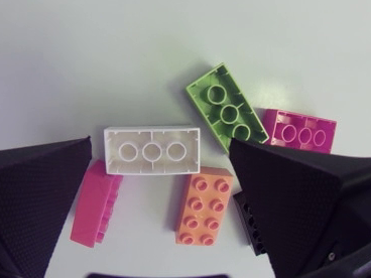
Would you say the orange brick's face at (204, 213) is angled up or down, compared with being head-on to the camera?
Down.
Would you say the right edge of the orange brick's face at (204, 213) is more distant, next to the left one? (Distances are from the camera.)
Yes.
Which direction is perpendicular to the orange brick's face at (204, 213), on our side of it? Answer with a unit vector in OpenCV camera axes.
[0.12, 0.19, -0.98]
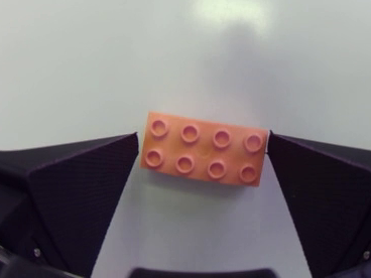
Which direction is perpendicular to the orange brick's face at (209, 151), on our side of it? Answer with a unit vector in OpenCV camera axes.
[-0.17, 0.10, -0.98]
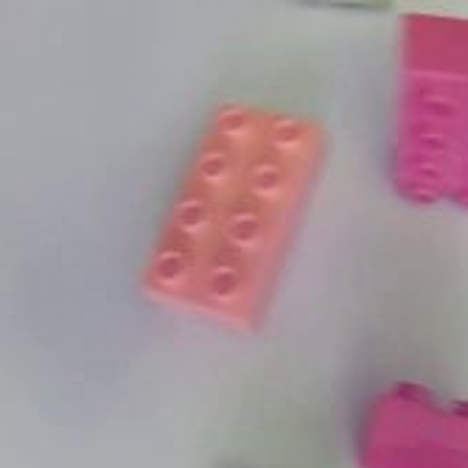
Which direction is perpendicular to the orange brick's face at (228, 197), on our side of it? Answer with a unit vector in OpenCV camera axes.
[-0.18, -0.37, -0.91]
